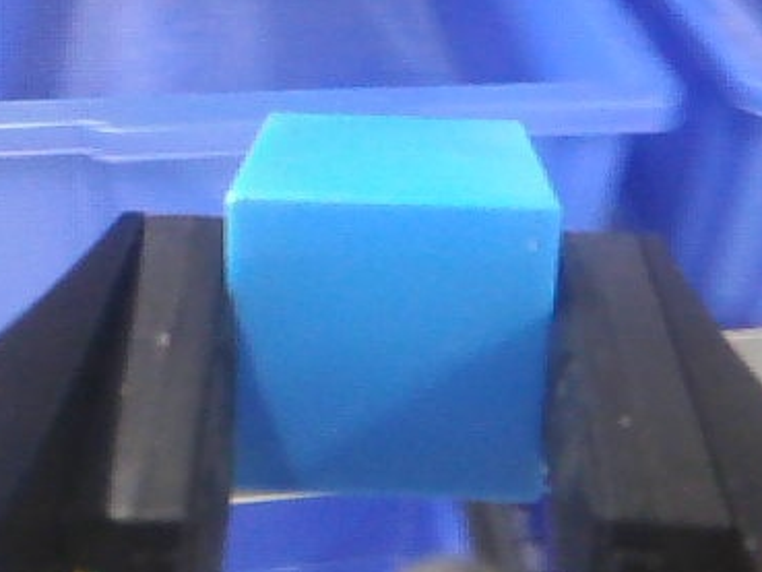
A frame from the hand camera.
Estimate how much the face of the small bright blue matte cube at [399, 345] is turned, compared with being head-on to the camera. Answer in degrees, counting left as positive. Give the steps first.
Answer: Normal (right, down, forward): [0.03, 0.55, -0.84]
Result: -3
